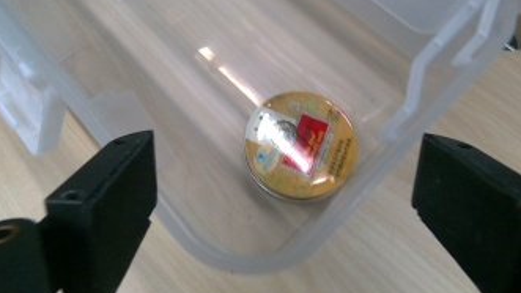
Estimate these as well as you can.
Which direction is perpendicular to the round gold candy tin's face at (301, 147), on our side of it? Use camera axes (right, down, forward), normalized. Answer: (0.01, -0.27, -0.96)
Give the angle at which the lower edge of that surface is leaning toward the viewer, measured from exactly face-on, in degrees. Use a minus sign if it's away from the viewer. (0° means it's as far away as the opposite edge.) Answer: 15
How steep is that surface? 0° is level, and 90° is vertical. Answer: 5 deg.
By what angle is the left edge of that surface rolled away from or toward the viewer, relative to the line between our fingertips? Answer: 2 deg away from the viewer.
